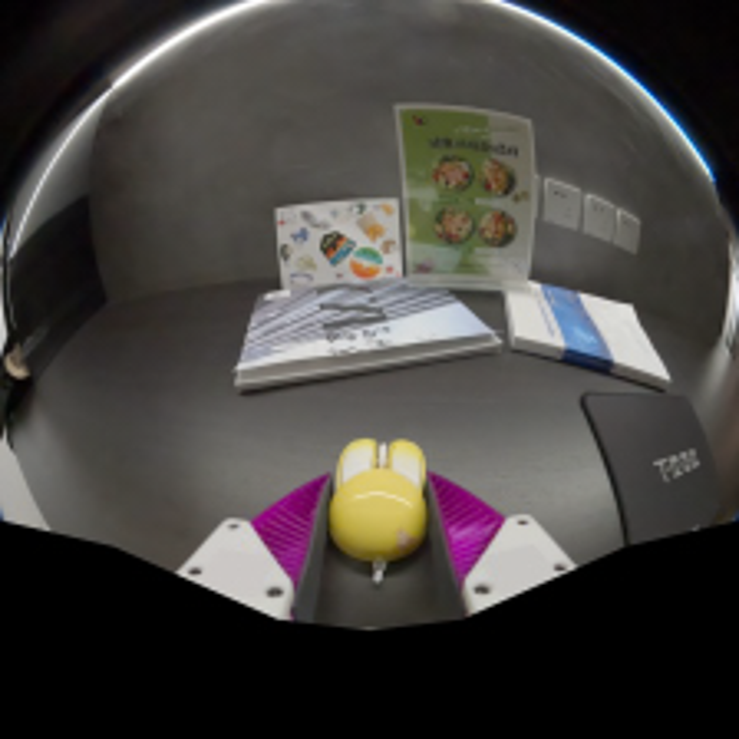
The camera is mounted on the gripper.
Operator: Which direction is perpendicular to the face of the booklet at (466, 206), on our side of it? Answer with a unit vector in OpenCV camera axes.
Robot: x=-0.11, y=0.62, z=-0.78
